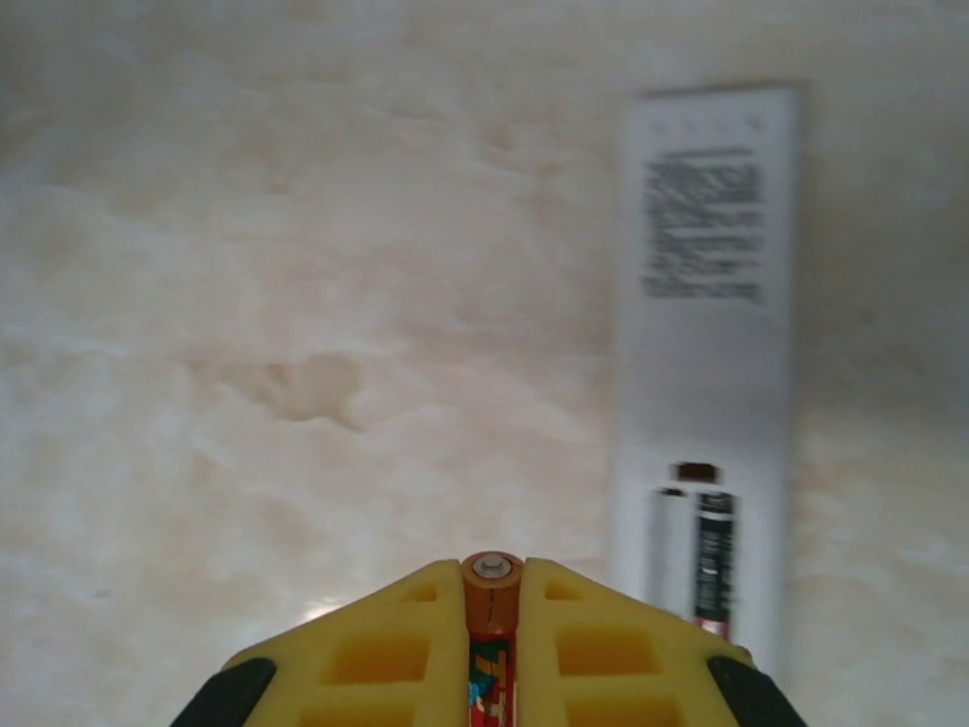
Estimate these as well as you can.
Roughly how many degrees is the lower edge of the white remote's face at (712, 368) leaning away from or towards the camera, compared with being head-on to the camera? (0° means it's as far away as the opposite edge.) Towards by 3 degrees
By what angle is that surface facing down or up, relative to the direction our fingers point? Up by 29 degrees
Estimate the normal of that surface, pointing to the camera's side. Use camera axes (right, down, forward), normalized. [-0.28, -0.06, -0.96]
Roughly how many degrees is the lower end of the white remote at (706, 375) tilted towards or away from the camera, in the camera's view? Towards by 3 degrees
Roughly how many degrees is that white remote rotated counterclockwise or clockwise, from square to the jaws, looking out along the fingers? Clockwise by 3 degrees
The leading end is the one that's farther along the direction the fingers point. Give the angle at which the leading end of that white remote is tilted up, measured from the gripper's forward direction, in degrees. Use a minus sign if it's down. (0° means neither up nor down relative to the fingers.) 62
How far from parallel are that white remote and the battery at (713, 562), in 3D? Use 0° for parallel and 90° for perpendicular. 1 degree
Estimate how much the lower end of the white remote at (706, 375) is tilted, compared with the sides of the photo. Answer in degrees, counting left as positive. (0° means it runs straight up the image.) 2
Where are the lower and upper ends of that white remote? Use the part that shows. (694, 662) and (715, 87)
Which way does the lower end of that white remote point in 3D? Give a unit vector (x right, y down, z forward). [-0.05, 1.00, -0.04]
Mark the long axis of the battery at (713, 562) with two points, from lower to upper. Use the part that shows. (709, 635) and (717, 492)
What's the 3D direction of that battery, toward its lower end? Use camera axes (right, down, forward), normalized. [-0.06, 1.00, -0.05]
